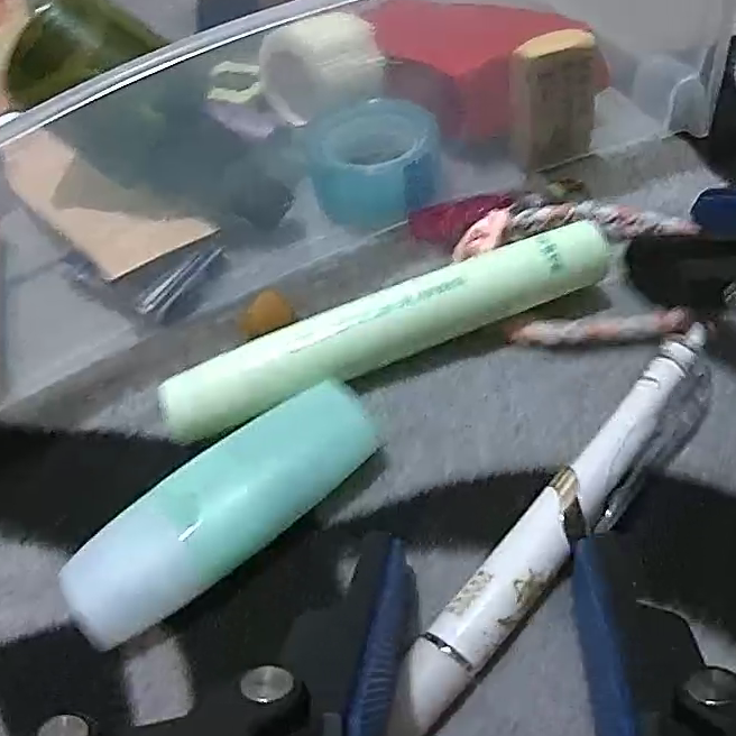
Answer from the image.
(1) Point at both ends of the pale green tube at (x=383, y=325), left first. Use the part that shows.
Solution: (x=162, y=415) and (x=607, y=243)
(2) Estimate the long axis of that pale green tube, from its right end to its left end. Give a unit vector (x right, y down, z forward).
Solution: [-0.93, 0.36, 0.01]
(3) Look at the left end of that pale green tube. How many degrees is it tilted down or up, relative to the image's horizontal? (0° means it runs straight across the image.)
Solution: Down by 21 deg.
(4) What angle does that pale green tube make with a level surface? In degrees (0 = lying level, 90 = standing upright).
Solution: 5 deg.
